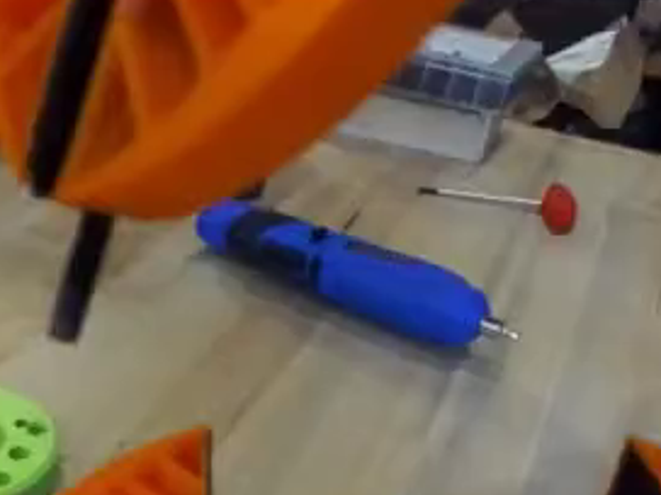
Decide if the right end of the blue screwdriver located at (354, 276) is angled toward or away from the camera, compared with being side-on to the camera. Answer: toward
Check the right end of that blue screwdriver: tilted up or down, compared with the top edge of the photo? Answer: down
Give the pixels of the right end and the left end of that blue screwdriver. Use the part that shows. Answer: (514, 342) and (199, 212)
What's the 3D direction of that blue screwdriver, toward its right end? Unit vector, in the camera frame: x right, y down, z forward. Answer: [0.84, 0.34, -0.42]
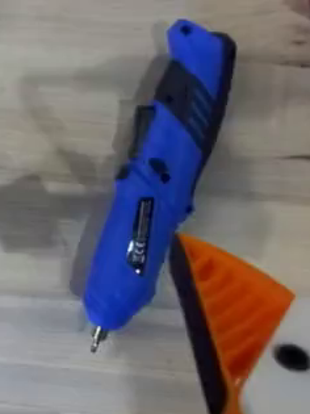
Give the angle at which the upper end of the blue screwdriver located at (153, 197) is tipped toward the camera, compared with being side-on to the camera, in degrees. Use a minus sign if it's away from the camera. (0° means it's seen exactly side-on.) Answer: 4
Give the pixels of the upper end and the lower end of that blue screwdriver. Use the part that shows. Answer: (218, 29) and (93, 352)
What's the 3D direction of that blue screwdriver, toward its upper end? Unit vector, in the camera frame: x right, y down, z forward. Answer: [0.35, -0.93, -0.08]
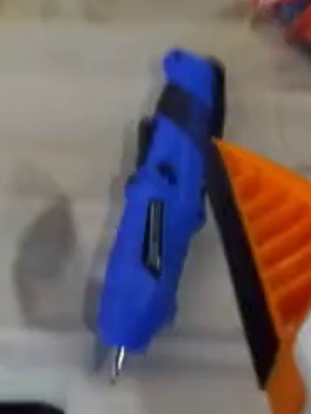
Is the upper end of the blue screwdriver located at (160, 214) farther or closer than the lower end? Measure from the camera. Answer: farther
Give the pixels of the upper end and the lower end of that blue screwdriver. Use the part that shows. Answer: (201, 54) and (116, 382)
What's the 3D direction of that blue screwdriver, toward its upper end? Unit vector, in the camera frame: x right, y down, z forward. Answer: [0.25, -0.95, 0.17]
